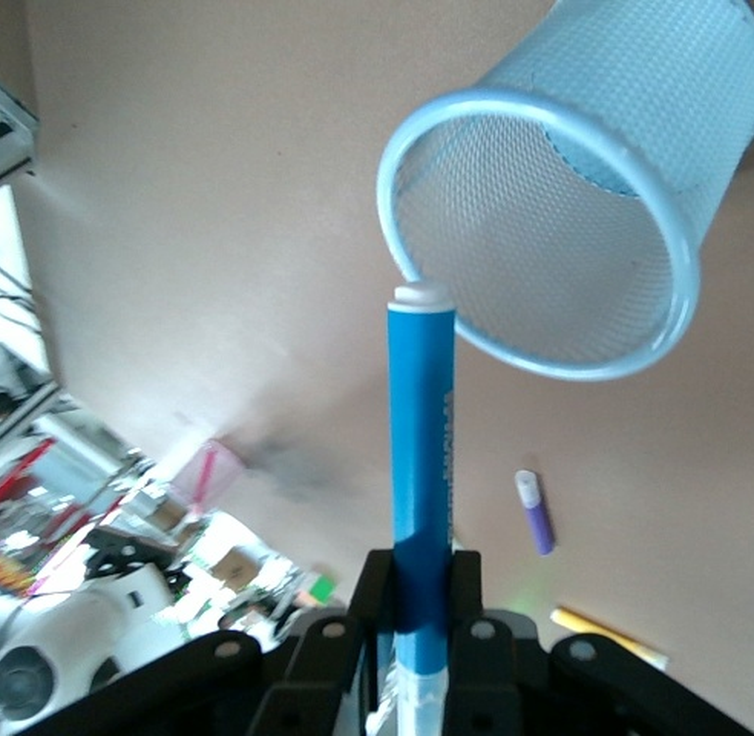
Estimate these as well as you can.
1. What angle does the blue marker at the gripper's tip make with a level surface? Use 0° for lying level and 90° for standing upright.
33 degrees
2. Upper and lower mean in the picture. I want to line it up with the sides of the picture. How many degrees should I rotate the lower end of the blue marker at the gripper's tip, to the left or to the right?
0 degrees
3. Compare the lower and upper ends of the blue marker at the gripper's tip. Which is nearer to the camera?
the upper end
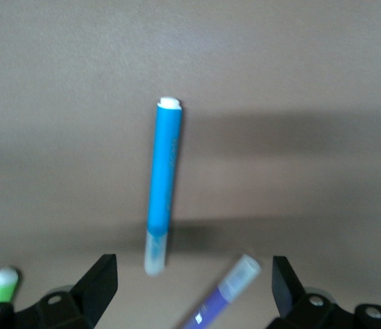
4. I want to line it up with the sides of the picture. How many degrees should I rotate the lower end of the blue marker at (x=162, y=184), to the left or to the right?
turn it 5 degrees to the right
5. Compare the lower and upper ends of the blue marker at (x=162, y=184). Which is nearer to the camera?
the upper end
